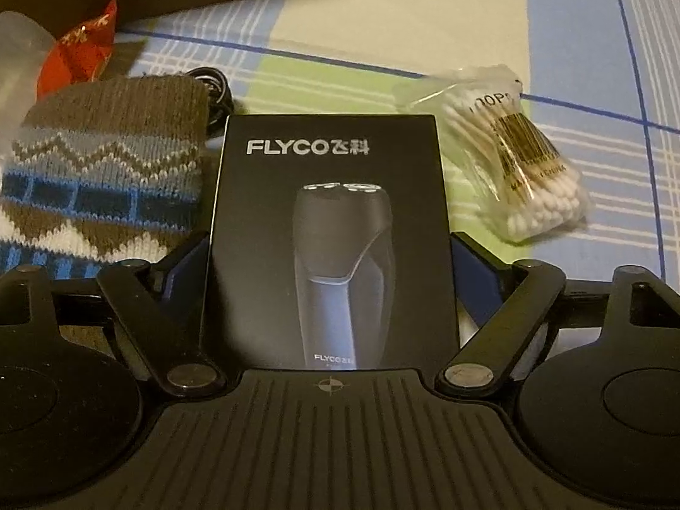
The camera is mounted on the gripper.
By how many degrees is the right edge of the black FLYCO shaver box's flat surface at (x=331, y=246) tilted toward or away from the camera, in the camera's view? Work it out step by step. Normal (right, down, forward): (-0.02, -0.34, -0.94)
Result: 2° toward
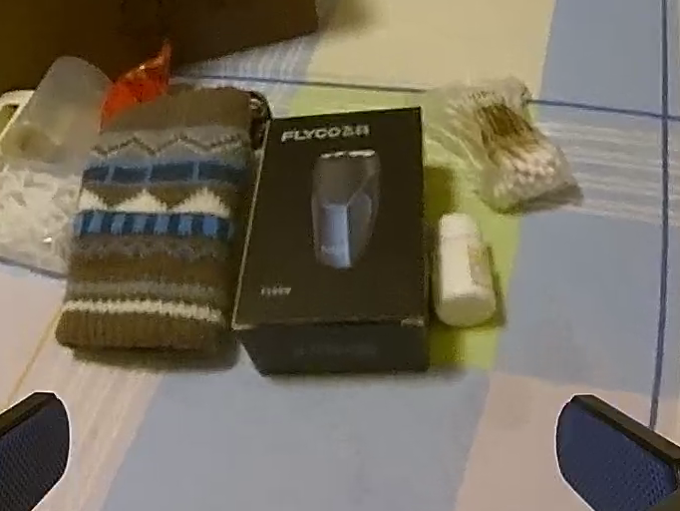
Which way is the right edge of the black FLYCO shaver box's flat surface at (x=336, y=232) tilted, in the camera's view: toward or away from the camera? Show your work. Normal (right, down, forward): (-0.16, -0.60, -0.79)
Result: Toward
